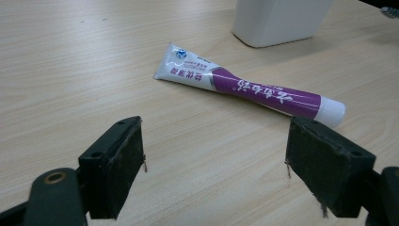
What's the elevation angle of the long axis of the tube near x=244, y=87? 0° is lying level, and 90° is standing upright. 0 deg.
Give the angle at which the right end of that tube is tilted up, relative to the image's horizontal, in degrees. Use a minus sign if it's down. -18
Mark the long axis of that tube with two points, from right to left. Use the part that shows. x=343, y=118 and x=158, y=60
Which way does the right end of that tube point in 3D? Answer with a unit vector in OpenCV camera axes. [0.91, 0.33, -0.23]
